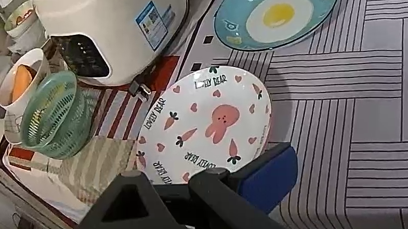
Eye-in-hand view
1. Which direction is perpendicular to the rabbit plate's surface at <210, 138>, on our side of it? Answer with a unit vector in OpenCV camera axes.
[-0.48, -0.55, -0.68]
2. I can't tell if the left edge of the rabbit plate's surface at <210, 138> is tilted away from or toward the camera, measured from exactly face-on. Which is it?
Away.
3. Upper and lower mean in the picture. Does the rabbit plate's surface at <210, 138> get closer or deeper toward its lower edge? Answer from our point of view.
Closer.
